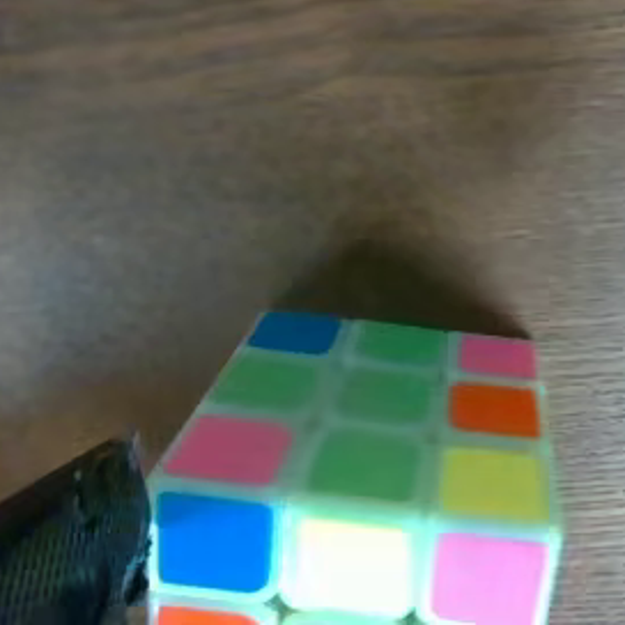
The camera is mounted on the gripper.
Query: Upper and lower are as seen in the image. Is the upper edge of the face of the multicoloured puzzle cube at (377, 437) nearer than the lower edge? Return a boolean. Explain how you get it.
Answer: Normal (right, down, forward): [0.04, -0.90, -0.43]
Result: False
